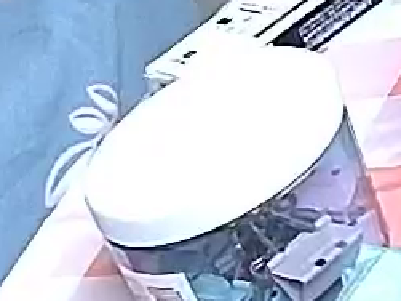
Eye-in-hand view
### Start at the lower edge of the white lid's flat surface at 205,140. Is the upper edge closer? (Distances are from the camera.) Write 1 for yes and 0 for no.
0

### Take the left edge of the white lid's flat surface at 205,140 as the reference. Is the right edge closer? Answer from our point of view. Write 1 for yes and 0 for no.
1

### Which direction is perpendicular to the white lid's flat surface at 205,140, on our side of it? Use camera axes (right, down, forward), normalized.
(-0.38, -0.81, -0.45)

